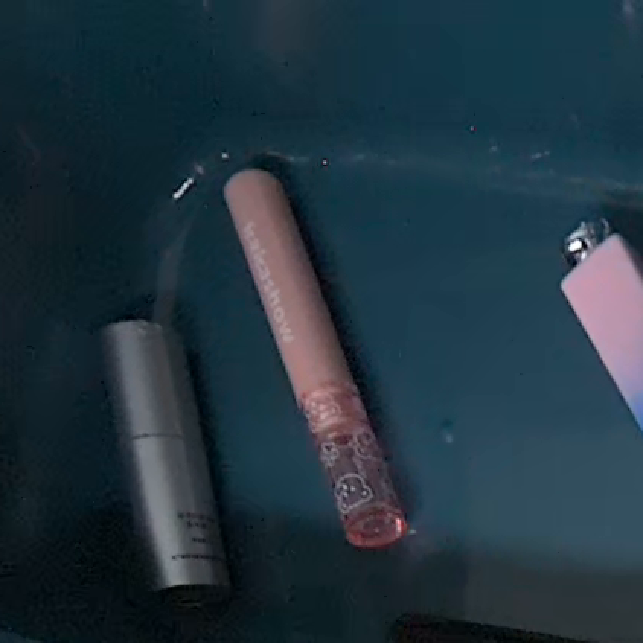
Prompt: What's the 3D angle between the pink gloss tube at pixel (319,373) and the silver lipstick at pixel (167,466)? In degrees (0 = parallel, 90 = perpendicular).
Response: 9 deg

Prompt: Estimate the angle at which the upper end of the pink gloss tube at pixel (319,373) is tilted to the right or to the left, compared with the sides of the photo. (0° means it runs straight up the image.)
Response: to the left by 20 deg

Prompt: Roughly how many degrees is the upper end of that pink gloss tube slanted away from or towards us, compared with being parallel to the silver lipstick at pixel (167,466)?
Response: away from us by 3 deg

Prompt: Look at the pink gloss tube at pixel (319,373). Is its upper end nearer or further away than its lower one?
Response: further away

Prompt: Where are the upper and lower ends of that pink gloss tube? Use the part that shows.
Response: (243,169) and (385,548)

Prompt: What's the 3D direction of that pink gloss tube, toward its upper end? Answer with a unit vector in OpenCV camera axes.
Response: (-0.26, -0.82, 0.51)

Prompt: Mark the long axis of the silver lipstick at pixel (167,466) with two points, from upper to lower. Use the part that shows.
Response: (135,319) and (196,601)

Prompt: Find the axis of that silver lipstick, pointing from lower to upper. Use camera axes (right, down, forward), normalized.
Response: (-0.12, -0.88, 0.47)

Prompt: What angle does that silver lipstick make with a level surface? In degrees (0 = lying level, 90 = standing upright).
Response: 1 deg

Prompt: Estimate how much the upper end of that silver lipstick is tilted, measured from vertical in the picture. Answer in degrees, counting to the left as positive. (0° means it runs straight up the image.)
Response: 12

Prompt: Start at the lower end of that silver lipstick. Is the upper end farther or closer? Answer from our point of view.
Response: farther

